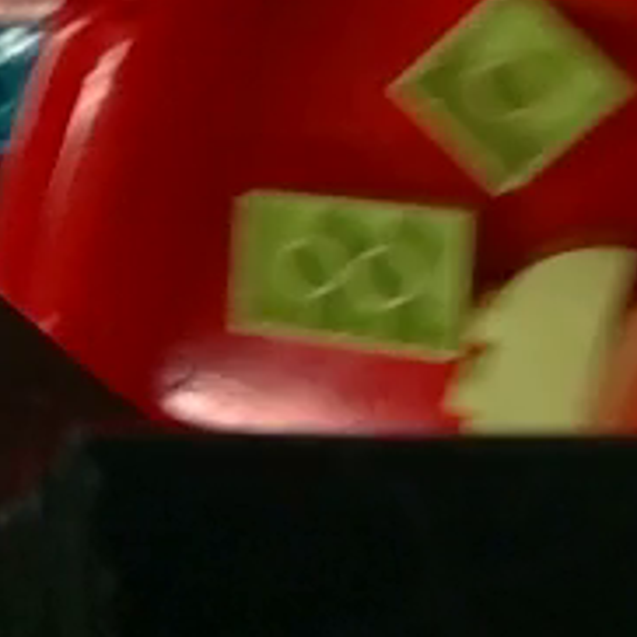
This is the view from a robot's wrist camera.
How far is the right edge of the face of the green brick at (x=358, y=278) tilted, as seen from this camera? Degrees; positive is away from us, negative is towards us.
-13
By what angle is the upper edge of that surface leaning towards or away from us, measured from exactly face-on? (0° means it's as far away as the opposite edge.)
6° towards us.
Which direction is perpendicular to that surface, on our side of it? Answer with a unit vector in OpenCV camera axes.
x=-0.25, y=0.12, z=-0.96
